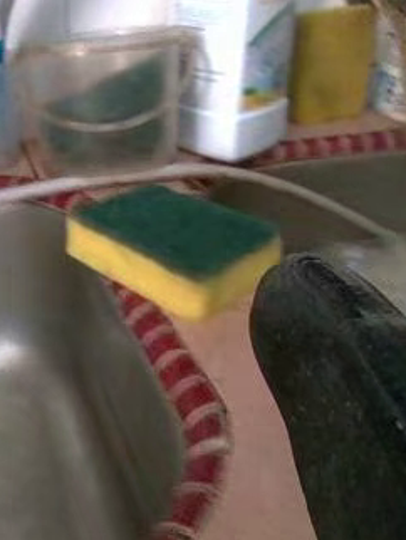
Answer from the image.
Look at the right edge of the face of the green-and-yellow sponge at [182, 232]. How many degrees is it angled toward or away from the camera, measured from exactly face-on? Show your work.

Normal (right, down, forward): [0.07, -0.82, -0.57]
Result: 6 deg away from the camera.

